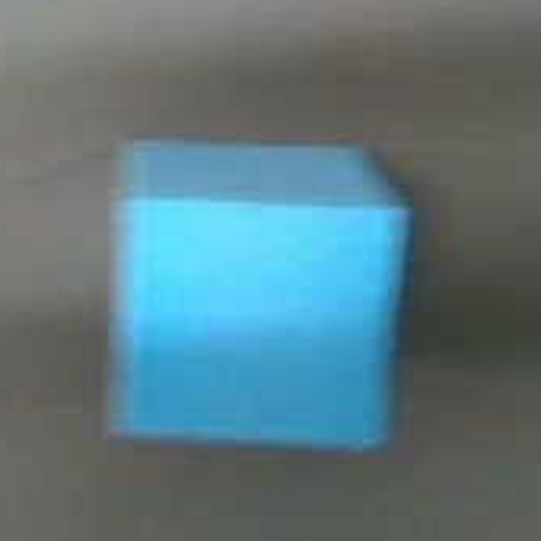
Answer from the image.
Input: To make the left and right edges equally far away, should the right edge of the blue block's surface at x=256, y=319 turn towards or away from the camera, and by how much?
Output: Turn it towards the camera by 3°
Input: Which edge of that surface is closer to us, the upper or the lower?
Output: Upper
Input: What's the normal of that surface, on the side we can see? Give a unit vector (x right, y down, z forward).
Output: [0.07, 0.29, -0.96]
